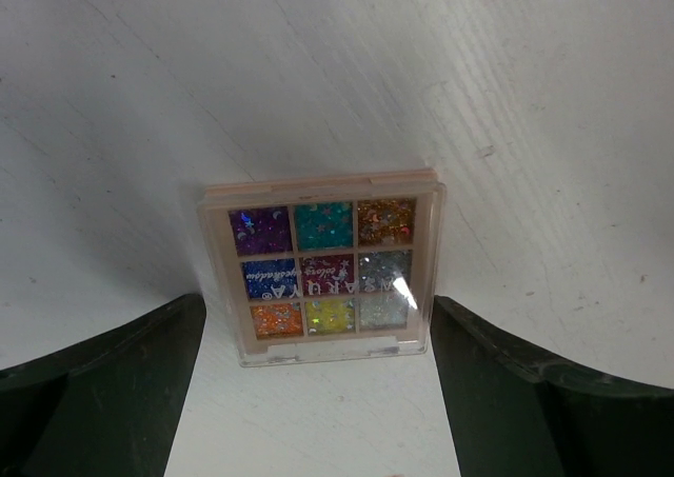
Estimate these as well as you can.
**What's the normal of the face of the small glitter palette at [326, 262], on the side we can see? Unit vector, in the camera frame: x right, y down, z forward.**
[0.09, 0.57, -0.82]

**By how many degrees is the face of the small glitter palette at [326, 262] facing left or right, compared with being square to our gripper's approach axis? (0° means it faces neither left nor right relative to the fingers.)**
right by 5 deg

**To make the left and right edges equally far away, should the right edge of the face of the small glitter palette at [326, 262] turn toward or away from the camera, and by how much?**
turn it toward the camera by 5 deg

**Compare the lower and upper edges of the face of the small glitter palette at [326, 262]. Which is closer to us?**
the upper edge

